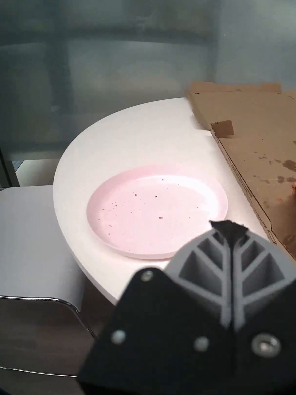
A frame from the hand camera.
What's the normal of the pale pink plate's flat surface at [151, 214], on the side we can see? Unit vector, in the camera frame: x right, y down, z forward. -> (-0.07, -0.79, -0.62)
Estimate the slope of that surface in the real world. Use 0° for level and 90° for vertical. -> 1°.
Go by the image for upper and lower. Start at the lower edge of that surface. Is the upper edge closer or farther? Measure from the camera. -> Farther.
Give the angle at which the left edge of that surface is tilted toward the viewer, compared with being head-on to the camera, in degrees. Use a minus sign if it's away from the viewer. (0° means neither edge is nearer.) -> -6
